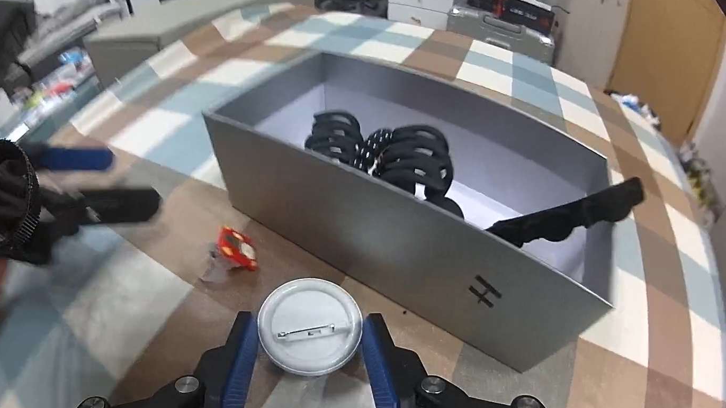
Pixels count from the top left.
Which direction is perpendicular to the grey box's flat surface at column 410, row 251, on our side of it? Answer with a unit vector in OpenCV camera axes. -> (-0.50, 0.59, -0.64)
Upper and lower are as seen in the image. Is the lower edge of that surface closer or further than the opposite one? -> further
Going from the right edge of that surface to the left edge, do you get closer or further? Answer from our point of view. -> further
